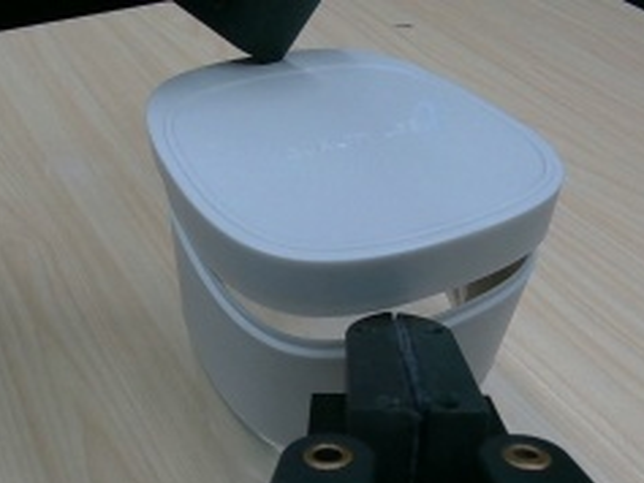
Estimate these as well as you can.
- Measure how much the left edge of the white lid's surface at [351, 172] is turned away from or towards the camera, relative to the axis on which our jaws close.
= Towards by 2°.
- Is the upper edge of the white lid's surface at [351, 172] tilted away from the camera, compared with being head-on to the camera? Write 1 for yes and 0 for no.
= 1
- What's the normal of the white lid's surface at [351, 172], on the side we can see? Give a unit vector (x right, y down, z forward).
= [0.02, -0.75, -0.66]
